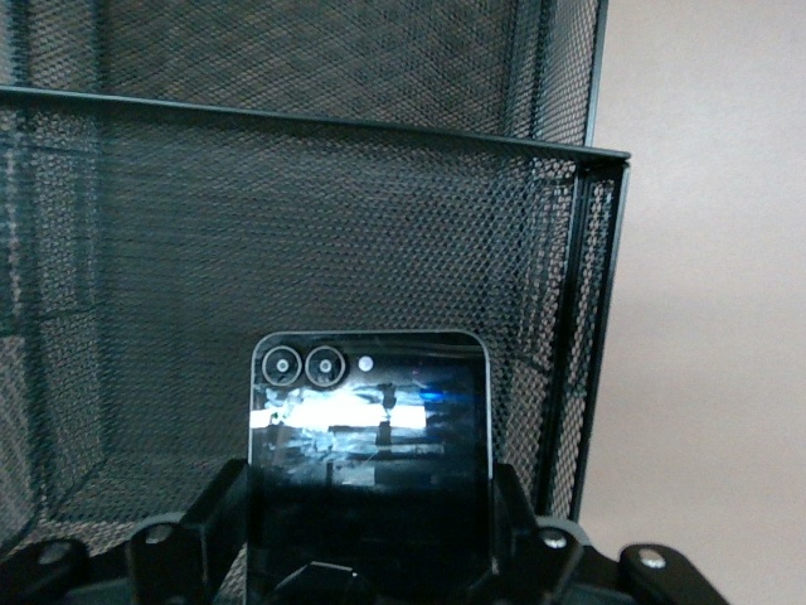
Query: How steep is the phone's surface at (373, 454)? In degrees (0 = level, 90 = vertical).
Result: 16 degrees
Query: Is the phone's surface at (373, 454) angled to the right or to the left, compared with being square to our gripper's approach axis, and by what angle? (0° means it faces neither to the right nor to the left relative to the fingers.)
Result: 1 degree to the right
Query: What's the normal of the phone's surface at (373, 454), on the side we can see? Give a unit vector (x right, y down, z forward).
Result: x=0.02, y=-0.12, z=-0.99
